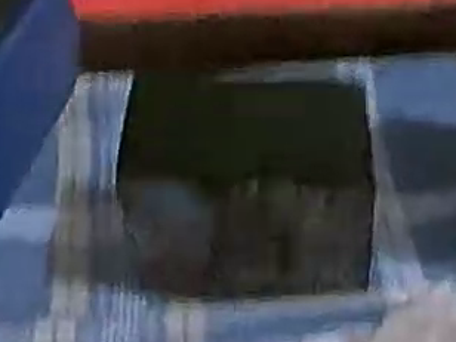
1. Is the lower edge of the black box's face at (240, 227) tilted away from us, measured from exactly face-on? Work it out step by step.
Normal (right, down, forward): x=-0.05, y=0.76, z=-0.64
Result: Yes
